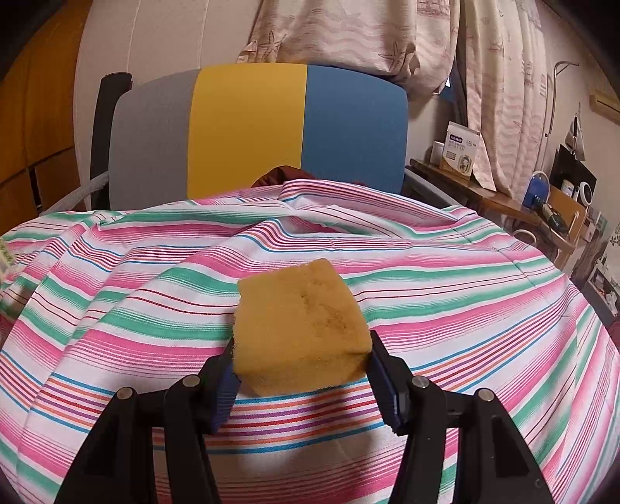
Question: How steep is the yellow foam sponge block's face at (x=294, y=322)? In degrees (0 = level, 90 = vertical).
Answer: 10°

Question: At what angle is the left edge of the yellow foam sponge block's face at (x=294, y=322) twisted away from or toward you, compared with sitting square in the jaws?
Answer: 4° away from me

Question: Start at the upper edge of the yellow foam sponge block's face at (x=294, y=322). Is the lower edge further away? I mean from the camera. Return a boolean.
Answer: false

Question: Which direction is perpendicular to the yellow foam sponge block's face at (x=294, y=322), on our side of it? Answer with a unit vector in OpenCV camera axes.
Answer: x=-0.05, y=-0.83, z=-0.56

